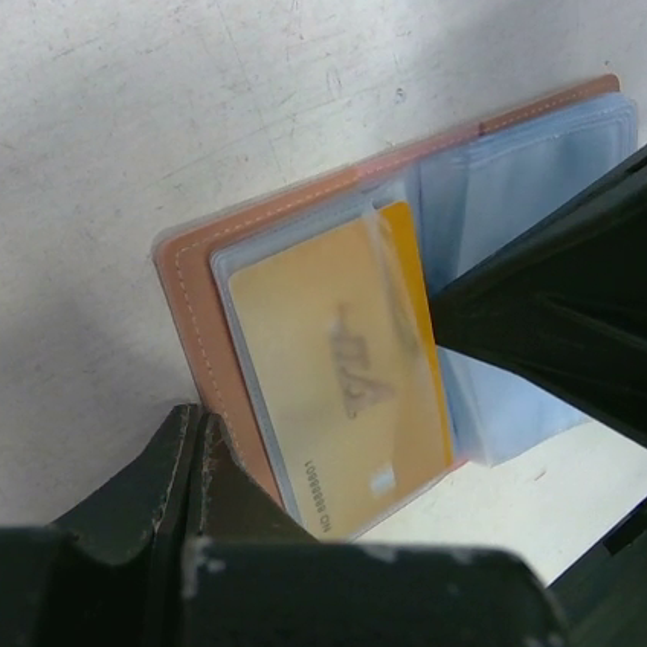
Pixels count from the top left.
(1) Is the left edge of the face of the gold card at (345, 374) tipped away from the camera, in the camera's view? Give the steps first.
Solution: Normal (right, down, forward): x=0.51, y=0.19, z=-0.84
Result: No.
